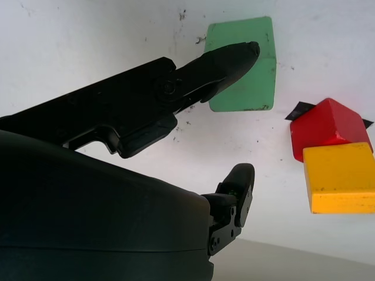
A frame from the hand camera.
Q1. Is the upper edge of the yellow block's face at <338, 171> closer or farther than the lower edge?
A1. Farther

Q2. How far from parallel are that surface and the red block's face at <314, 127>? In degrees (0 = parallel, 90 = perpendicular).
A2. 43°

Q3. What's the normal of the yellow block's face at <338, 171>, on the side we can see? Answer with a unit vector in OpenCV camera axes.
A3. [-0.36, -0.54, -0.76]

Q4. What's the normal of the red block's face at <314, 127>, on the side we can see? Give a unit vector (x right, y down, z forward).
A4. [-0.88, -0.39, -0.26]

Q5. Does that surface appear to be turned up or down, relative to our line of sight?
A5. Up

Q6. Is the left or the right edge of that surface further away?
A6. Left

